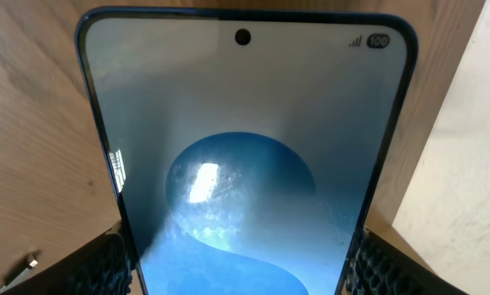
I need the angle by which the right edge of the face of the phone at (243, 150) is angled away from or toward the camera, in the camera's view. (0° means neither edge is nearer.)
3 degrees toward
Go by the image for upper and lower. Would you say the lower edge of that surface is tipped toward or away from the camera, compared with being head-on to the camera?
Away
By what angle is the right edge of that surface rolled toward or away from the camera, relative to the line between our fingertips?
2 degrees toward
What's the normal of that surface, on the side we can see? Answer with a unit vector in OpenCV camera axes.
x=-0.04, y=0.44, z=-0.90
